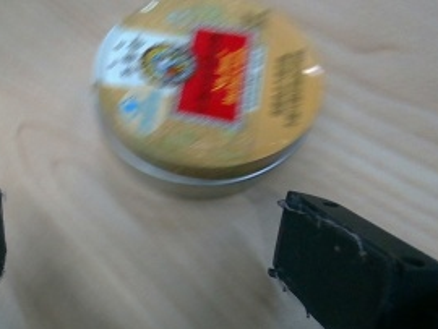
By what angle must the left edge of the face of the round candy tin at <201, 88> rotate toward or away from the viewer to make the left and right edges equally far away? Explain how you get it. Normal (right, down, forward): [0.21, -0.44, -0.87]
Result: turn it 11 degrees away from the viewer
